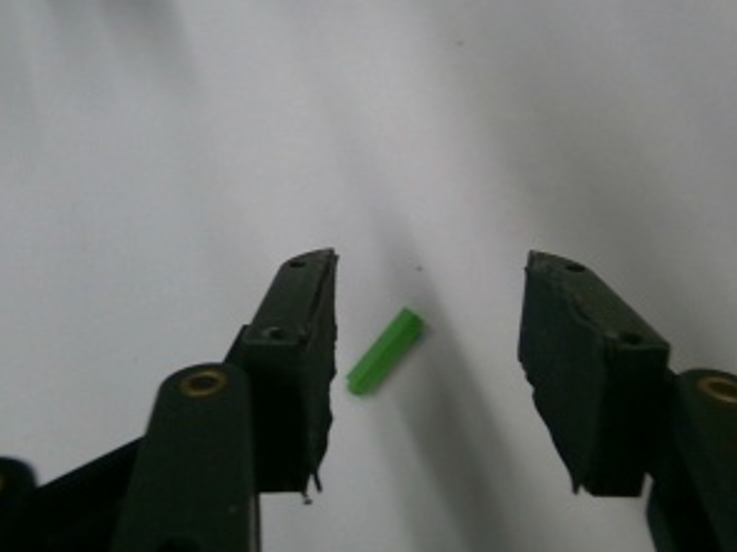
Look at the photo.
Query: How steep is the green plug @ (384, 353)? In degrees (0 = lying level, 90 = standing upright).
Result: 1 deg
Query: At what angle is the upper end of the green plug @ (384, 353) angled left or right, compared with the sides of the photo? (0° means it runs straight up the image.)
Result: 39 deg right
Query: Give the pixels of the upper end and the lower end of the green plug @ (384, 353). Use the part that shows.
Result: (416, 314) and (352, 392)
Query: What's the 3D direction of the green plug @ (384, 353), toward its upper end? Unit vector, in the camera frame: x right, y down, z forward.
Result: x=0.64, y=-0.75, z=0.16
